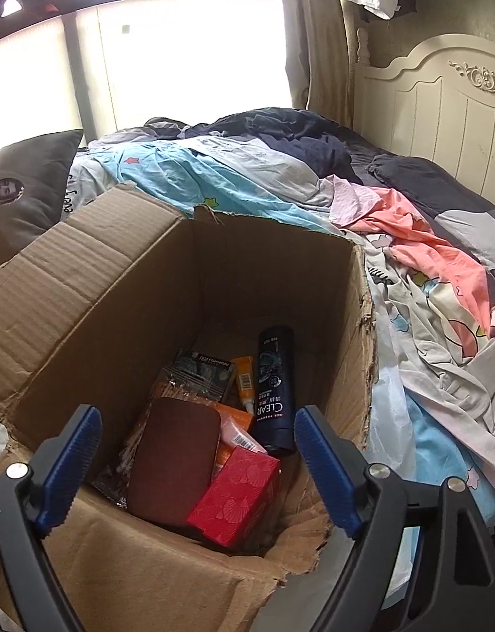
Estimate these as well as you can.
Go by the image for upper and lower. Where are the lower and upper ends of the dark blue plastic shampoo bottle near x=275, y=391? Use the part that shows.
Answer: x=270, y=457 and x=276, y=325
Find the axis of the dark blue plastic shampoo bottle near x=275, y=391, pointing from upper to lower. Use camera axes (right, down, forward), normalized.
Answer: [-0.07, 0.74, -0.66]
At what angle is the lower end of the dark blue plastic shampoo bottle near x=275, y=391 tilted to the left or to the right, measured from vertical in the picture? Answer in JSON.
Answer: {"direction": "left", "degrees": 3}
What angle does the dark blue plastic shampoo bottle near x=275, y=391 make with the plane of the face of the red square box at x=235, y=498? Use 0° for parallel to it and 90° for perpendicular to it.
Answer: 2°.
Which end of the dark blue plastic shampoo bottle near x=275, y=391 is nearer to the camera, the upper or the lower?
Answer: Lower.
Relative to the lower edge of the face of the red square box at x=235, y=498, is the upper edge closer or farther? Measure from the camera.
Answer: Farther.
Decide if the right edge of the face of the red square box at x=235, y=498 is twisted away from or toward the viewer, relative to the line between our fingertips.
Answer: Toward.
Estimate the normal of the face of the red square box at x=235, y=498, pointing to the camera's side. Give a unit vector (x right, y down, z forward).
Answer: [-0.09, -0.69, -0.71]
